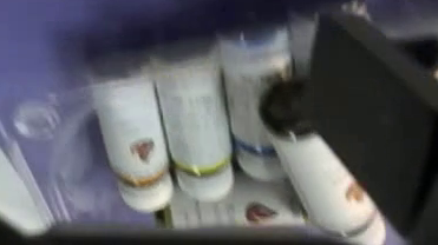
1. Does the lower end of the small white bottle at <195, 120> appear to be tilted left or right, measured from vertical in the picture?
Right
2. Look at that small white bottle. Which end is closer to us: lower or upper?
The upper end
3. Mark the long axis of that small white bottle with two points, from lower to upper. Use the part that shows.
<208, 201> and <182, 42>
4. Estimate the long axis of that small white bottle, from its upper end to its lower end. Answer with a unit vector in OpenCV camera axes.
x=0.06, y=0.63, z=0.78
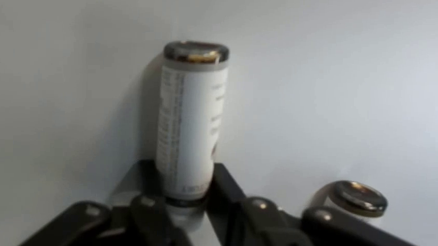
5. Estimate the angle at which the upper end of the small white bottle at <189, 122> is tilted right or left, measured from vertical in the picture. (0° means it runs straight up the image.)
Right by 4 deg
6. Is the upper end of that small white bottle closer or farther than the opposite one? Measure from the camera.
Closer
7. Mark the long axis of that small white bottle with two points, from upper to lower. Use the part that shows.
<195, 41> and <183, 201>
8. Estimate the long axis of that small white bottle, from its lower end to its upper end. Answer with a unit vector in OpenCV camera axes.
x=0.09, y=-0.94, z=-0.33
